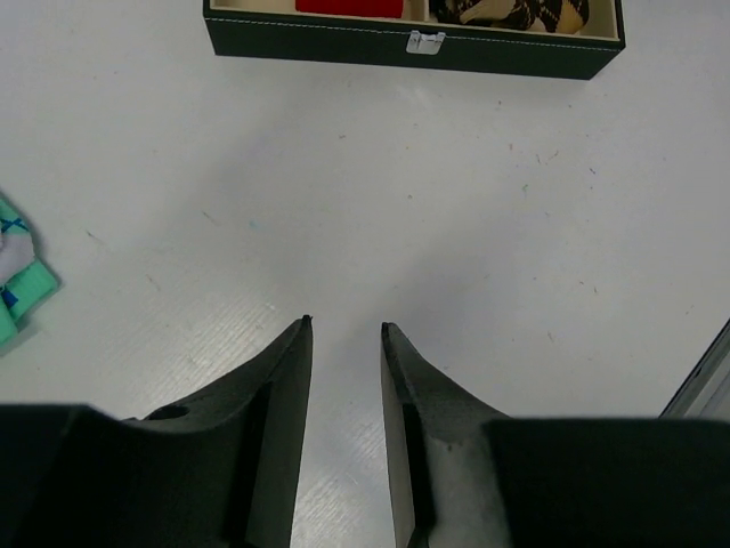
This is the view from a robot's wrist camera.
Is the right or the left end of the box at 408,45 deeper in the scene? Right
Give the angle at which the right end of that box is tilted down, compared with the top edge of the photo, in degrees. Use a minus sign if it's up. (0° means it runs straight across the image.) 4
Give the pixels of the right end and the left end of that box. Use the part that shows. 620,60 and 206,32
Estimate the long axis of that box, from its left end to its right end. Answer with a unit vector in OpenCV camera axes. [0.99, 0.00, 0.12]
